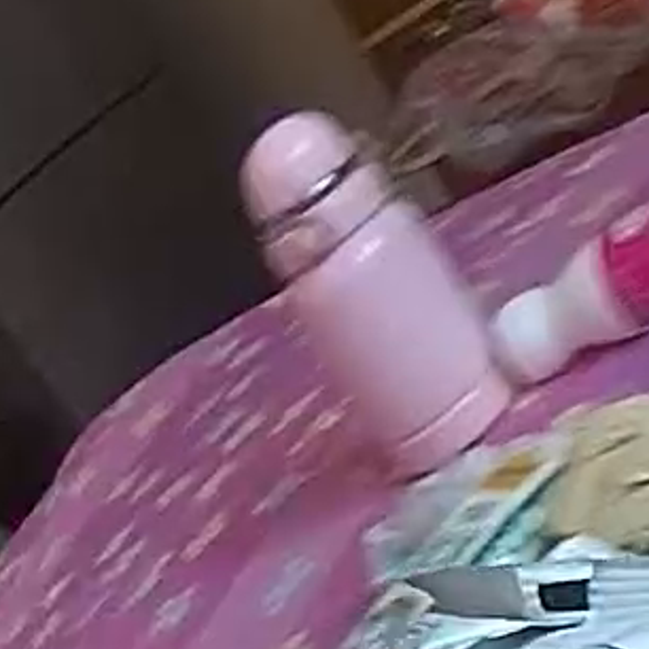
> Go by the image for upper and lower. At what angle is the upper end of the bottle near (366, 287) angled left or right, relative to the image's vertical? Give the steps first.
Ends: upper (282, 117); lower (459, 454)
Result: 28° left
